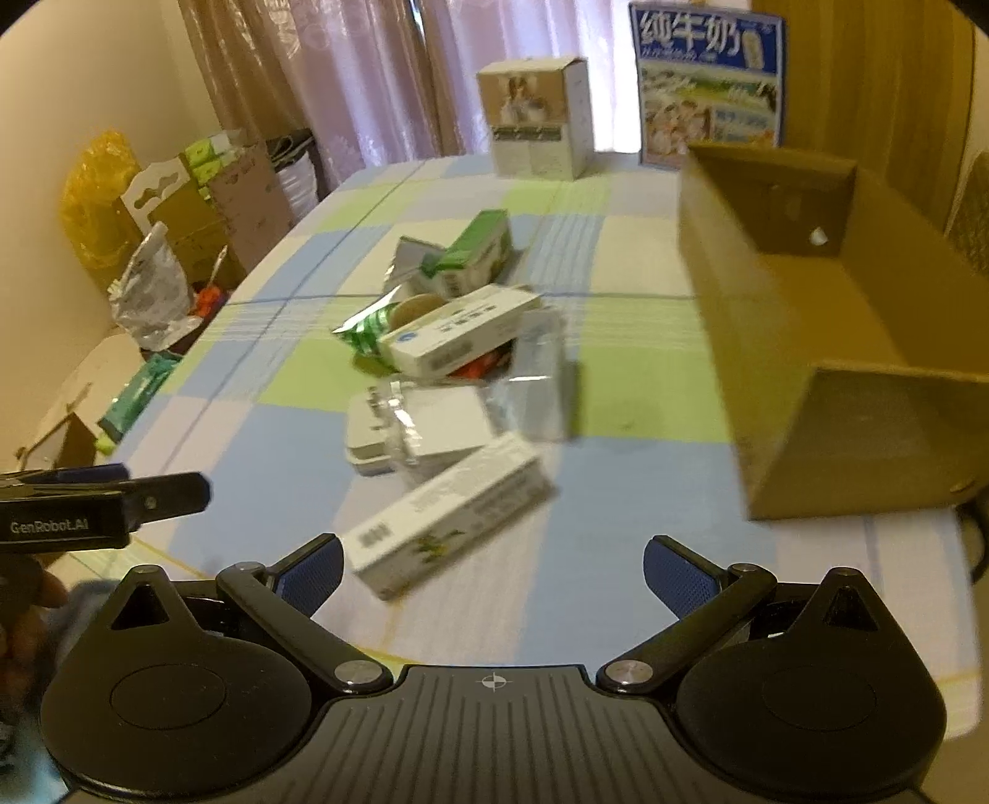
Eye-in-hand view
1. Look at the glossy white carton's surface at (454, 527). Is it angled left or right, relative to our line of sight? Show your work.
Normal (right, down, forward): (0.54, 0.47, -0.70)
Result: right
